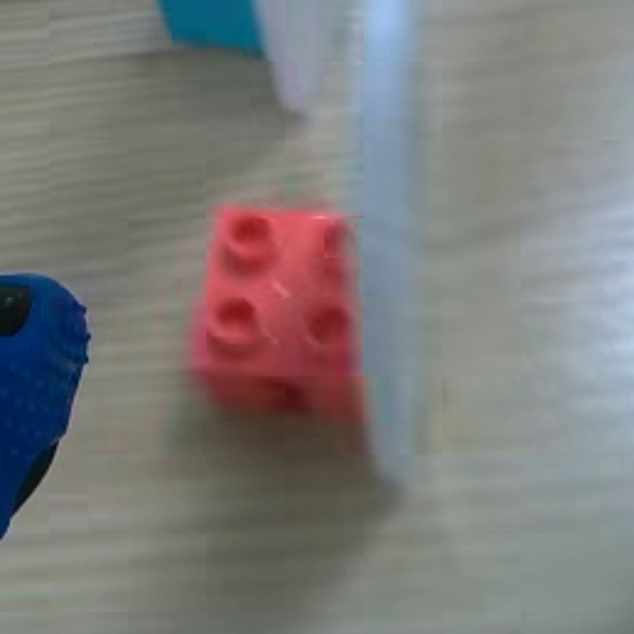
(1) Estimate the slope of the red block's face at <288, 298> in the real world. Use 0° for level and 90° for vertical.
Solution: 3 degrees
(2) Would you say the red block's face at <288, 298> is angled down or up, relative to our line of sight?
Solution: Up
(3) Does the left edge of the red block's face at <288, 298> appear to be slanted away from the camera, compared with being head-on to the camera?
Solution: Yes
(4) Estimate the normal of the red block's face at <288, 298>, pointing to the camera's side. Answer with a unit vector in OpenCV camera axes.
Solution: (-0.16, -0.35, -0.92)
